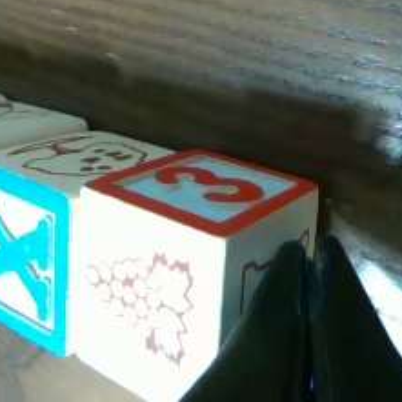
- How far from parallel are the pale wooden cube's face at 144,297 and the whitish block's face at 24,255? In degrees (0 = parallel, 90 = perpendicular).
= 1°.
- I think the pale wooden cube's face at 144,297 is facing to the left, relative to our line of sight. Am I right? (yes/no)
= Yes.
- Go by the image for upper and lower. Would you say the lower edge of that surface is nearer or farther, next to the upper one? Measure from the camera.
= Farther.
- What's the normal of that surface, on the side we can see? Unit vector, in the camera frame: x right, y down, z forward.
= [-0.60, 0.25, -0.76]
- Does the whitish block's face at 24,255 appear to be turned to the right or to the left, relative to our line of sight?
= To the left.
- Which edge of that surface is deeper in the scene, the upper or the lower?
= The lower edge.
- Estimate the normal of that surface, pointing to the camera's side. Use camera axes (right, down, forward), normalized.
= [-0.62, 0.26, -0.74]
